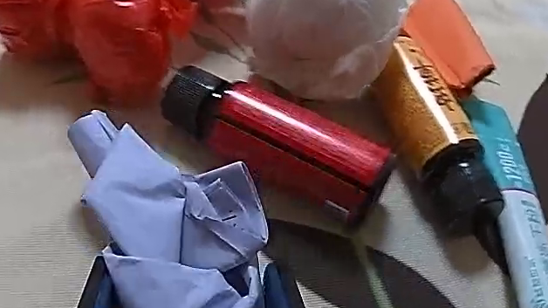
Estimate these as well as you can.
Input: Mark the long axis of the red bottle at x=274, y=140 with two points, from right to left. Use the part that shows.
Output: x=380, y=194 and x=166, y=87
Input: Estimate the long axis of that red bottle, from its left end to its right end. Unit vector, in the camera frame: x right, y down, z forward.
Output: [0.86, 0.44, -0.27]
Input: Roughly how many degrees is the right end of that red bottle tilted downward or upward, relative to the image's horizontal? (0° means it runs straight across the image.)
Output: Down by 27°
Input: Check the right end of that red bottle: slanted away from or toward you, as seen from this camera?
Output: Toward
